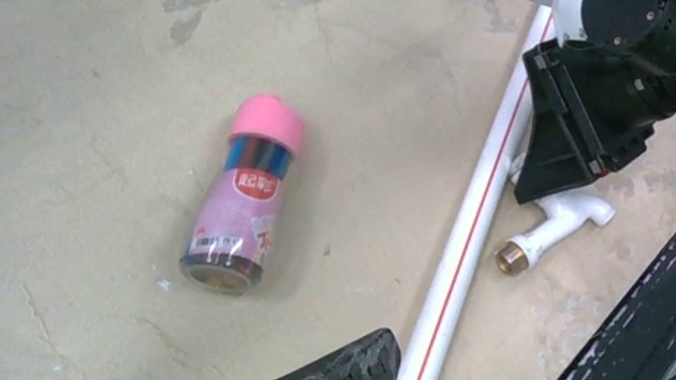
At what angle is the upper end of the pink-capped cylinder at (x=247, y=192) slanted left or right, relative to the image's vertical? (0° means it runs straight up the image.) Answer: 19 degrees right
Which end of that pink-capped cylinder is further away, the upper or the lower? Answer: the upper end
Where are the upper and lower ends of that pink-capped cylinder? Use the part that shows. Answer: (x=279, y=97) and (x=214, y=290)
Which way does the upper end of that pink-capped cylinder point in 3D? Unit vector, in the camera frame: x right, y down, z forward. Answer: [0.20, -0.84, 0.51]
